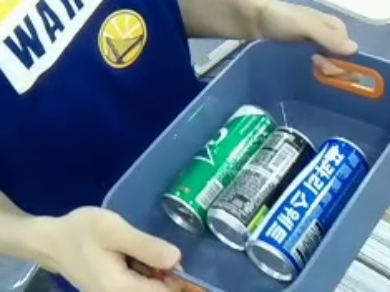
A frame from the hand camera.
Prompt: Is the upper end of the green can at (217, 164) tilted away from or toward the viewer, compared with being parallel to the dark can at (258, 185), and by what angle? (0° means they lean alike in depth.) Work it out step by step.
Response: Ends: upper (264, 110); lower (172, 220)
Axis, lower to upper (right, down, forward): [0.61, -0.71, 0.35]
Other ends: upper (301, 133); lower (215, 237)
Other axis, lower to upper: [0.62, -0.67, 0.41]
Result: Toward by 4 degrees

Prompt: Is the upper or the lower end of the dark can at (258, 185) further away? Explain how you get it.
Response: Ends: upper (301, 133); lower (215, 237)
Axis, lower to upper (right, down, forward): [0.62, -0.67, 0.41]
Result: Upper

